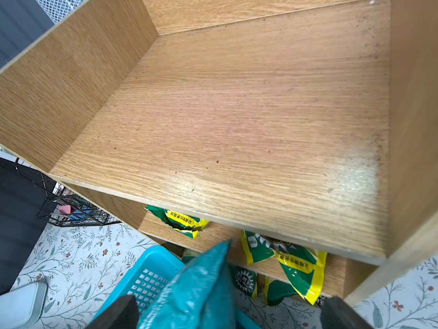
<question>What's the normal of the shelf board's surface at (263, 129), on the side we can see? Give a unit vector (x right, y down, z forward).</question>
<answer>x=-0.34, y=-0.60, z=-0.73</answer>
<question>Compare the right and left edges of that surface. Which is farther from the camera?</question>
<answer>Left</answer>
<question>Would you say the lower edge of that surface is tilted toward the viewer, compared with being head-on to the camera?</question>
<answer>Yes</answer>
